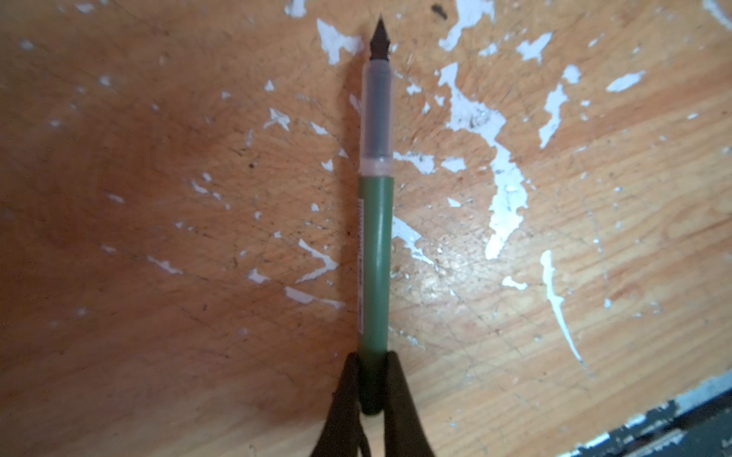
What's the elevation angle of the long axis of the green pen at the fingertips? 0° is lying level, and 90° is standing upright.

2°.

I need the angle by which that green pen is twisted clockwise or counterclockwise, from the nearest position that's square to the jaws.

0°.

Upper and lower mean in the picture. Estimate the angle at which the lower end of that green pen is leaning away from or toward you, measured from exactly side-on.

Away by 7°.

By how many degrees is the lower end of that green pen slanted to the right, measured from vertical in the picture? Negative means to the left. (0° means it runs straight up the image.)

0

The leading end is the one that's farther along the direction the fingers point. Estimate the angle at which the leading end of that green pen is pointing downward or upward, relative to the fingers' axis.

Up by 68°.

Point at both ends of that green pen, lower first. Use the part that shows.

<373, 415> and <374, 17>

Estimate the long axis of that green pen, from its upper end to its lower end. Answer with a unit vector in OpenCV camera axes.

[0.00, 0.99, 0.11]

